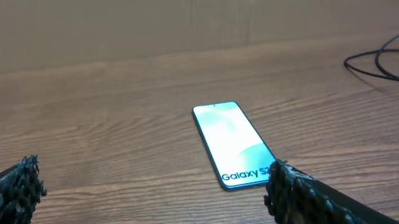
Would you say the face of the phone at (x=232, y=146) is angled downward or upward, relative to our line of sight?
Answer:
upward
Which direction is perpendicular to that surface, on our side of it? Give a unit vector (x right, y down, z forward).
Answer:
x=0.02, y=-0.81, z=-0.59
